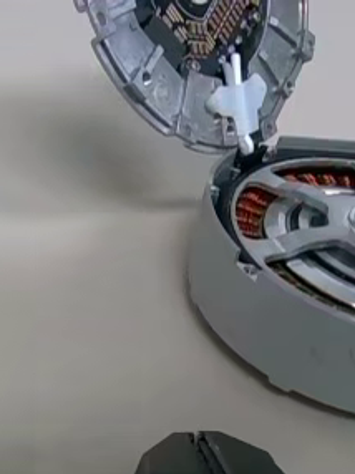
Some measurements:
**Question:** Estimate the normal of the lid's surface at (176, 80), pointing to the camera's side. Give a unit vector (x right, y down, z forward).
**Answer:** (0.65, -0.16, -0.74)

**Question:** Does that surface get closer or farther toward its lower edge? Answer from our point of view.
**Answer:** closer

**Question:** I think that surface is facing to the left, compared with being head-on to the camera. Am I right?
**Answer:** no

